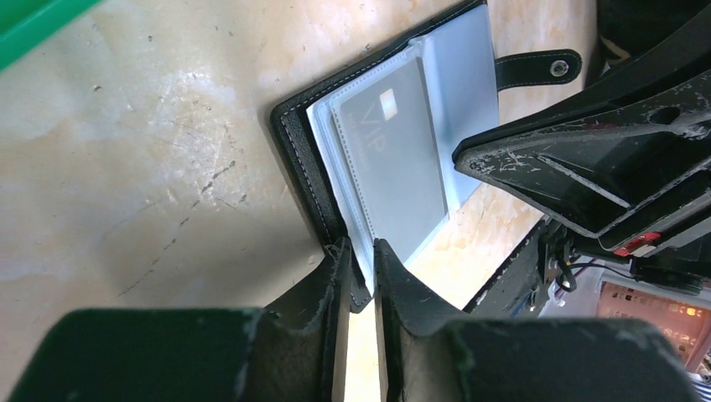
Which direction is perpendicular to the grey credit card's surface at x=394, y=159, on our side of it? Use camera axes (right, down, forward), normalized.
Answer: x=0.71, y=0.19, z=-0.68
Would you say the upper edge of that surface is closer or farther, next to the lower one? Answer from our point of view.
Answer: closer
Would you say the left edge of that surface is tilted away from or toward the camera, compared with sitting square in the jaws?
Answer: toward
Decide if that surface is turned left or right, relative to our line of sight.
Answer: right
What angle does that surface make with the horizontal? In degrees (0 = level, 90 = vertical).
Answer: 1 deg
